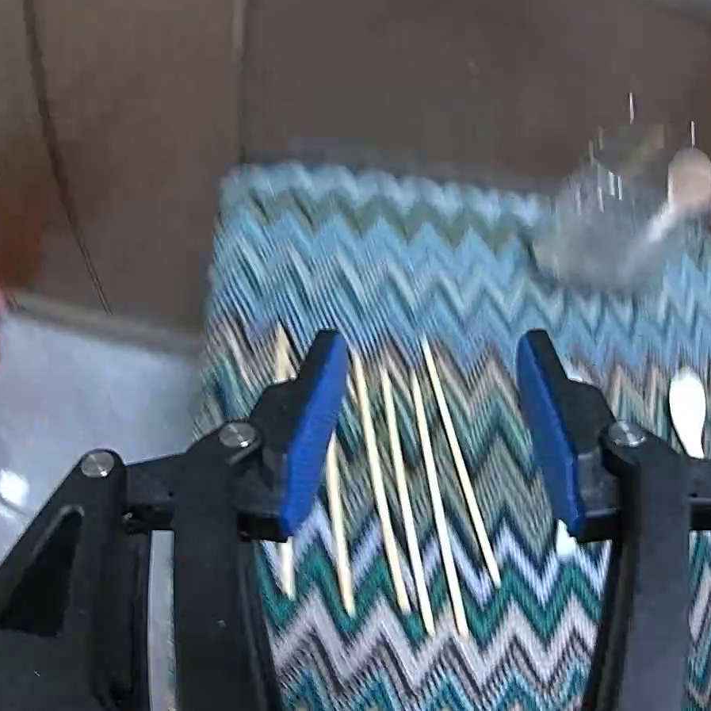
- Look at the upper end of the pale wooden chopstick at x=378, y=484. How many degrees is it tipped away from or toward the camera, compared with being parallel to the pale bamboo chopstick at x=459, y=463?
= away by 1 degree
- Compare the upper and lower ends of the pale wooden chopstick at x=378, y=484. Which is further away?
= upper
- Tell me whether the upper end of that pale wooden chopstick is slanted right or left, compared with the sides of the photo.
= left
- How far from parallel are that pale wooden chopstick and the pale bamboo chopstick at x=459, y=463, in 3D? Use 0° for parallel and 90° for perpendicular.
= 2 degrees
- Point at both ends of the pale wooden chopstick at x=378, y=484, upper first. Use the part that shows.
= x=356, y=352 and x=406, y=614
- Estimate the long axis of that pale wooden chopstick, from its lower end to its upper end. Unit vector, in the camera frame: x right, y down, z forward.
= [-0.12, -0.86, 0.49]
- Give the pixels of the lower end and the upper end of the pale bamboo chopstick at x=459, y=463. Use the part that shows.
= x=498, y=587 and x=423, y=337
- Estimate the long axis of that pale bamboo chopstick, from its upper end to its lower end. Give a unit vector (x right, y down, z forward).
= [0.15, 0.86, -0.48]
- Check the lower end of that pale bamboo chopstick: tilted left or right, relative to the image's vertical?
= right
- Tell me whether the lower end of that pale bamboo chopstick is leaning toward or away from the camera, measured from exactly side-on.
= toward
